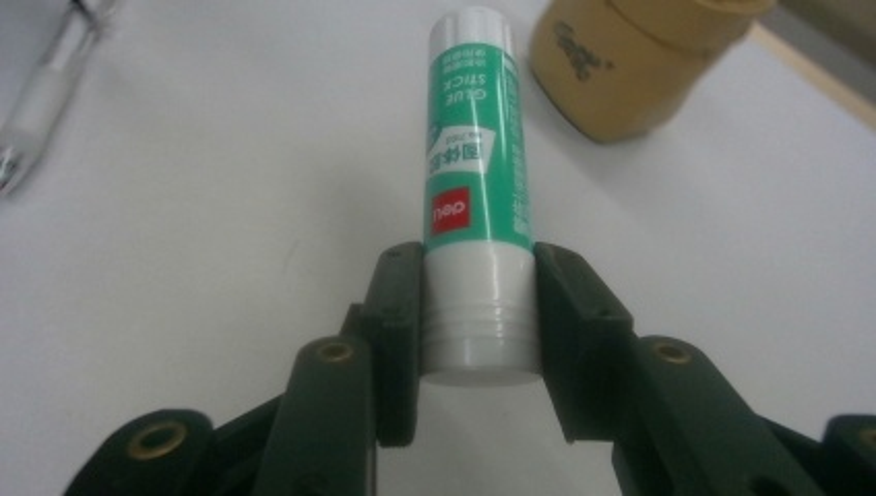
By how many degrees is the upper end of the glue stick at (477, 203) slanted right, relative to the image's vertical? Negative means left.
-2

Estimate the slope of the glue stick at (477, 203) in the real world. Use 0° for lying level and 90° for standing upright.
6°

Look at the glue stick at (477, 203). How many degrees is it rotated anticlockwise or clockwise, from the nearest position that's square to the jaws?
0°

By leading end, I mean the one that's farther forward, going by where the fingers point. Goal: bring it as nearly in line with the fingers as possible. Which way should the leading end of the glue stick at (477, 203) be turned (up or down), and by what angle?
Turn it 48° down

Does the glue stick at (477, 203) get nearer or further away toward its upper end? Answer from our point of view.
Further away

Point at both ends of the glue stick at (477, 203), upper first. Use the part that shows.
(469, 7) and (484, 385)

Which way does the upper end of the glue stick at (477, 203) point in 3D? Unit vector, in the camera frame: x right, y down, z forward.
x=0.00, y=-0.91, z=0.41

